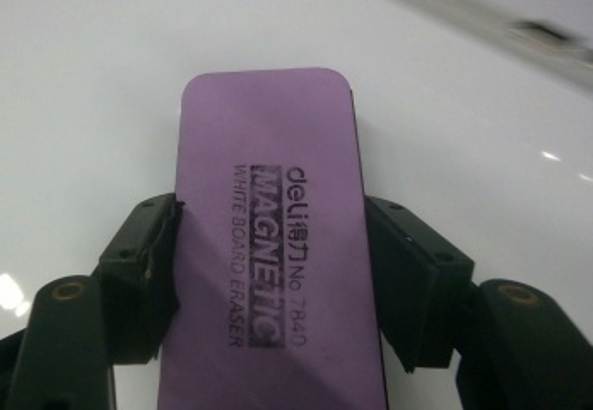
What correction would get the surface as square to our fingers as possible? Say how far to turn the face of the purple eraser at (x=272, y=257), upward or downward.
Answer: Turn it 35 degrees downward
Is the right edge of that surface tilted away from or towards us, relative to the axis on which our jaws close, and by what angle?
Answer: 7 degrees towards us
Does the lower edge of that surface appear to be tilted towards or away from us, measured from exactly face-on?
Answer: Towards us
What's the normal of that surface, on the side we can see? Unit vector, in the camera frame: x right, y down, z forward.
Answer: x=0.05, y=-0.30, z=-0.95
